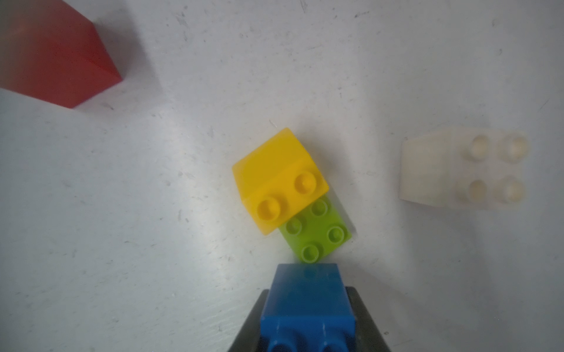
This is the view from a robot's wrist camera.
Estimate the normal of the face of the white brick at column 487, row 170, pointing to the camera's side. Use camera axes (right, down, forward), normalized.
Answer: x=0.00, y=-0.01, z=-1.00
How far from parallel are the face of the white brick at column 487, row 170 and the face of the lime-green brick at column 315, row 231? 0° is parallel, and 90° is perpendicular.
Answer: 5°
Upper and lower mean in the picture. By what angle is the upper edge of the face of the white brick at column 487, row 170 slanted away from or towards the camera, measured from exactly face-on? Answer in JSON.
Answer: {"direction": "away", "degrees": 2}
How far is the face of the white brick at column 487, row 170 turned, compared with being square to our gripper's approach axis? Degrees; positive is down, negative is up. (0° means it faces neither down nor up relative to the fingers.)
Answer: -26
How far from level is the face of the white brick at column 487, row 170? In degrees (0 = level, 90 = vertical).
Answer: 4°
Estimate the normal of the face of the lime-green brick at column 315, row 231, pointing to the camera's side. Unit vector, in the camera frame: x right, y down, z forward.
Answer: x=0.07, y=0.04, z=-1.00
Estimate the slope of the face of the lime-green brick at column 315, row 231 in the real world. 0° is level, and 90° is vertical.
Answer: 2°
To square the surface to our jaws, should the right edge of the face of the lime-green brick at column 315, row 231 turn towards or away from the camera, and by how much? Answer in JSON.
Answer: {"turn": "towards", "degrees": 6}
